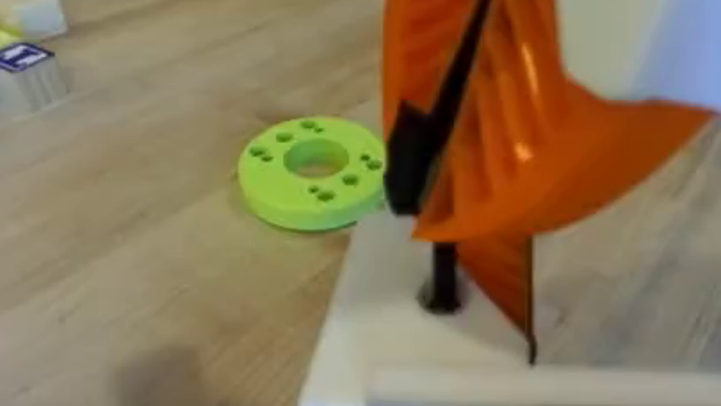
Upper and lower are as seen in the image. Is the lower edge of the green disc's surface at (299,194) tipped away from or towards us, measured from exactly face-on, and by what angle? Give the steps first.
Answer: Normal (right, down, forward): (-0.02, -0.73, -0.69)
Result: 47 degrees towards
